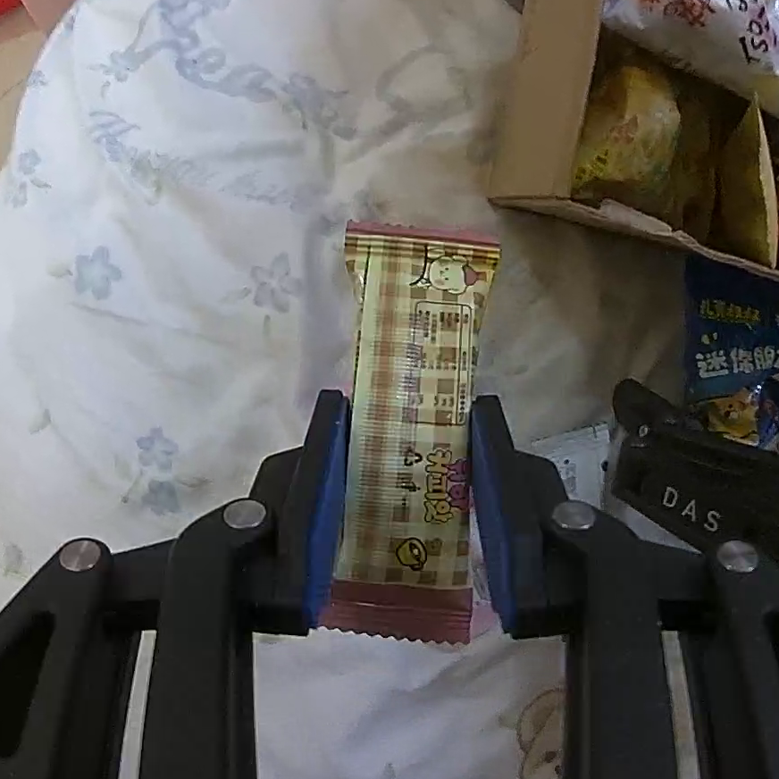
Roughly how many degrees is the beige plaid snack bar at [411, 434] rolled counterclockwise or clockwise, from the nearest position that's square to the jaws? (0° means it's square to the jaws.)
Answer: 6° CW
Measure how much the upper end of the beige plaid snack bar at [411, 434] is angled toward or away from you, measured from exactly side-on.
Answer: 7° away
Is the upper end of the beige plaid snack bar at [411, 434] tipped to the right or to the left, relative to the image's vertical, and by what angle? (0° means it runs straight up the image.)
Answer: 5° right
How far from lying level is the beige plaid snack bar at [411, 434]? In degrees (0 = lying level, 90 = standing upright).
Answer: 3°
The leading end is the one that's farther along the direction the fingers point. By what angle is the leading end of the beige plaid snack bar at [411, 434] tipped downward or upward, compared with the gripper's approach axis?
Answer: 52° up
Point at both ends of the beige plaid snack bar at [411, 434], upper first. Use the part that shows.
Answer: [427, 228] and [393, 638]
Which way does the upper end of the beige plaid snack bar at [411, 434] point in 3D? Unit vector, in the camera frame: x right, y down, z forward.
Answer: (0.09, -0.98, 0.18)
